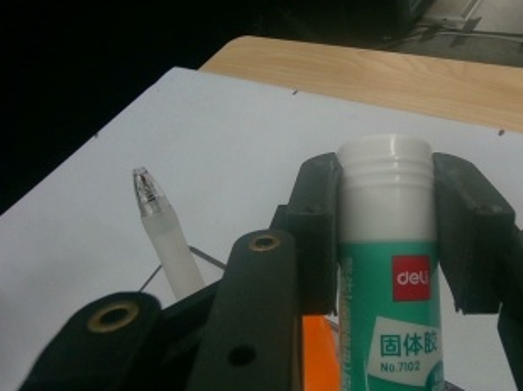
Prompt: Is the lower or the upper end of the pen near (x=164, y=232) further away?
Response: Lower

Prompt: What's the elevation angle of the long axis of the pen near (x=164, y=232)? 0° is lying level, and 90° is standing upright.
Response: 58 deg

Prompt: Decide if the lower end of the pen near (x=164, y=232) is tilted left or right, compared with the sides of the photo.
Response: Right

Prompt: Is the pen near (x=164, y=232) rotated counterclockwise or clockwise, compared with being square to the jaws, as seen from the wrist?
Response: Counterclockwise

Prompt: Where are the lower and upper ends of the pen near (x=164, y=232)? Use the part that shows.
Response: (x=191, y=294) and (x=136, y=168)

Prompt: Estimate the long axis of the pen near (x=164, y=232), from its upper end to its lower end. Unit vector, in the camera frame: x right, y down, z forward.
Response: [0.29, 0.92, 0.27]

